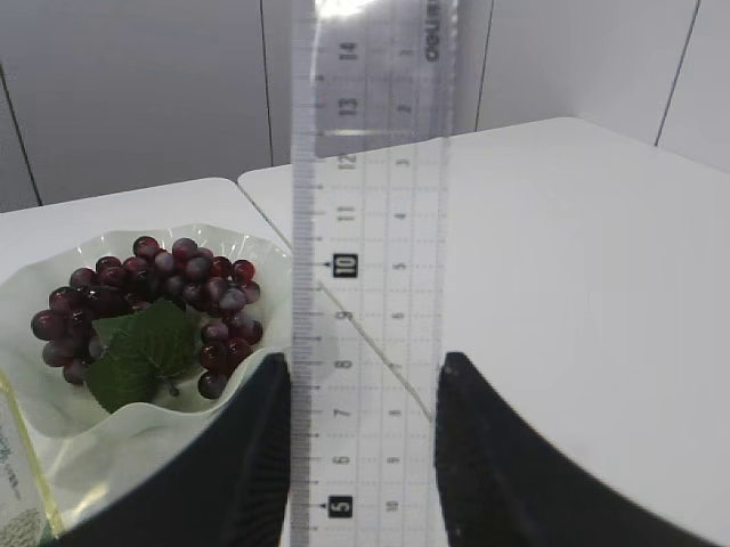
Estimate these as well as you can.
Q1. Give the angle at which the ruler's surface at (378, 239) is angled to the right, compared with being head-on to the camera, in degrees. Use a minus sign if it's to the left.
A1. 2

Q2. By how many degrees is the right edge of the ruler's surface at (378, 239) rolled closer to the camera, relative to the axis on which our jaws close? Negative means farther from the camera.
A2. 1

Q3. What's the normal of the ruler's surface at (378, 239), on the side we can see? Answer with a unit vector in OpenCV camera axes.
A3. x=0.01, y=0.15, z=-0.99

